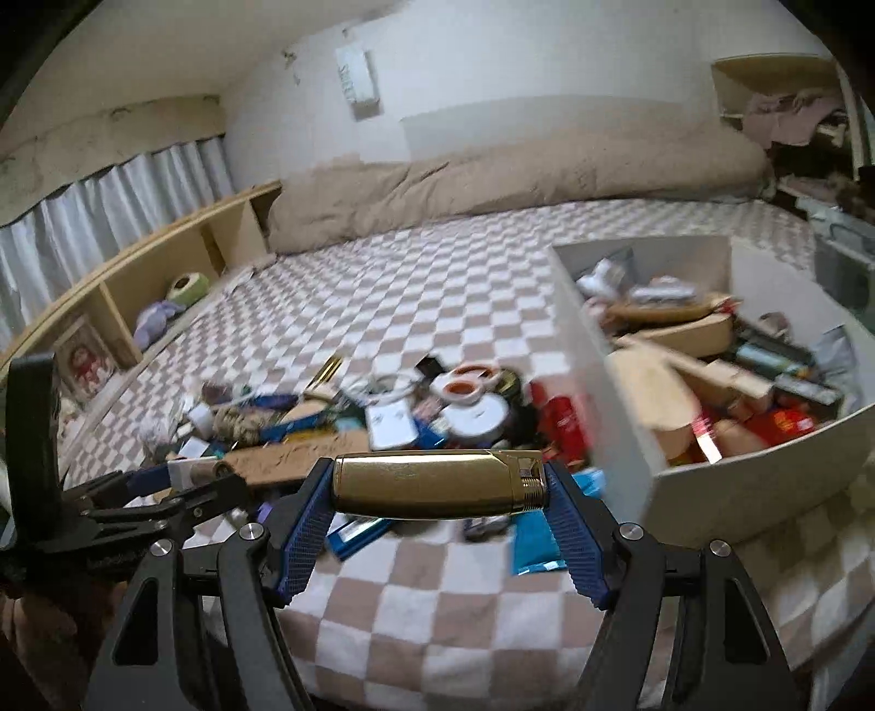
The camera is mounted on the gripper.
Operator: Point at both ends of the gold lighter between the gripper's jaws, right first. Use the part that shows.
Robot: (546, 481) and (333, 483)
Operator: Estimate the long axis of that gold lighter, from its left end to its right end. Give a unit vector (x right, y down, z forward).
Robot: [1.00, -0.01, -0.01]
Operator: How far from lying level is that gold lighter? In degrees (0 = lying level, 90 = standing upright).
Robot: 14 degrees.
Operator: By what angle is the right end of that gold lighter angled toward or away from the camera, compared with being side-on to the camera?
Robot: 0 degrees.
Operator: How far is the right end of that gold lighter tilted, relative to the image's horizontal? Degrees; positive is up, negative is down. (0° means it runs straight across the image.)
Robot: 1
